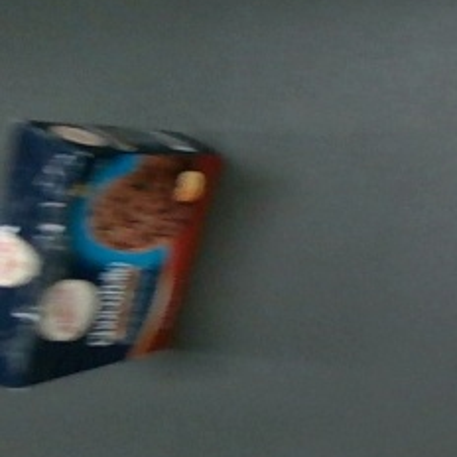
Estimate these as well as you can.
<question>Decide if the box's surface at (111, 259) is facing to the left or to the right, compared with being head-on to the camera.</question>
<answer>To the right</answer>
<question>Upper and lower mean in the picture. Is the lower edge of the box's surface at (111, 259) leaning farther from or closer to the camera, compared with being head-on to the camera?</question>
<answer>Farther from the camera</answer>
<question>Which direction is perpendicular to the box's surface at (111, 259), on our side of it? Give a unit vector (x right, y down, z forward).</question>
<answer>[0.70, 0.34, -0.62]</answer>
